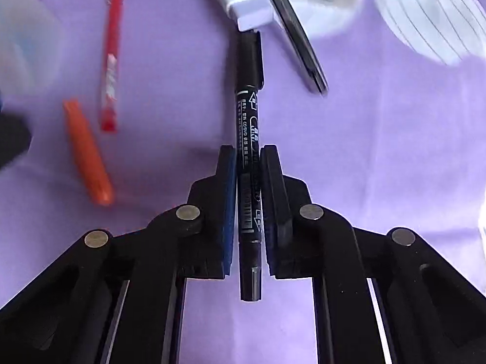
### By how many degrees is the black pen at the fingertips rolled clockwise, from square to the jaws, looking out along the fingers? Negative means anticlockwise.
-2

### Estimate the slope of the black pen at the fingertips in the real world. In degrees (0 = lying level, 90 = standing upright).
2°.

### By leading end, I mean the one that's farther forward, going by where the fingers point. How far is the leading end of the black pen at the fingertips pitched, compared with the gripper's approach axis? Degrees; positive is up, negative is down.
48

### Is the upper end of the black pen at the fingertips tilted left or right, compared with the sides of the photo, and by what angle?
1° left.

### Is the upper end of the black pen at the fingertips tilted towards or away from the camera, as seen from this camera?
Away.

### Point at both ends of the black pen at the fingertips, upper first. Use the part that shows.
(245,30) and (252,300)

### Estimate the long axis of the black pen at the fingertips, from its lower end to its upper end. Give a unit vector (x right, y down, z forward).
[-0.02, -0.99, 0.12]

